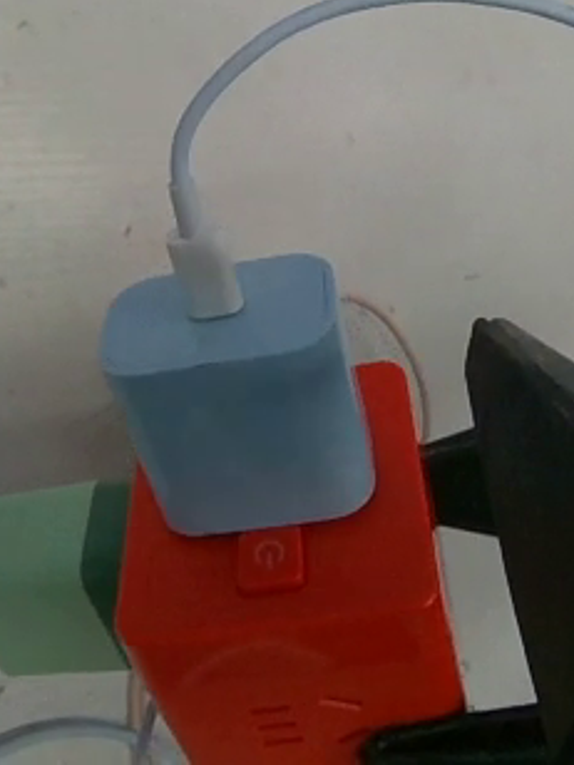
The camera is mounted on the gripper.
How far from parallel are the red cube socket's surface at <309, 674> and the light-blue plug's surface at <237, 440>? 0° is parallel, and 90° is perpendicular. 2 degrees.
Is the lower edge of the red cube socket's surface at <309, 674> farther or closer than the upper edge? Farther.
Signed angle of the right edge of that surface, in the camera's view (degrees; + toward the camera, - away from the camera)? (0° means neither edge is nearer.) -3
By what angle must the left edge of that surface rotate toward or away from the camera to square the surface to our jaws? Turn it 1 degree toward the camera.
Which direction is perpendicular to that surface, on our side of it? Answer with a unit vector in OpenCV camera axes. (0.02, 0.71, -0.70)
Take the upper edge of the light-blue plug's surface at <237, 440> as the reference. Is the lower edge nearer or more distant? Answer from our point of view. More distant.
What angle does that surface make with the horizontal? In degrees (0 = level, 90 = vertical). 52 degrees.
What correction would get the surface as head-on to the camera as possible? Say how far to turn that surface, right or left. 0 degrees.
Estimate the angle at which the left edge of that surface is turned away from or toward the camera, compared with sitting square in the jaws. 0 degrees.
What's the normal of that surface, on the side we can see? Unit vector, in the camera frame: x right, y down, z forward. (0.04, 0.69, -0.72)
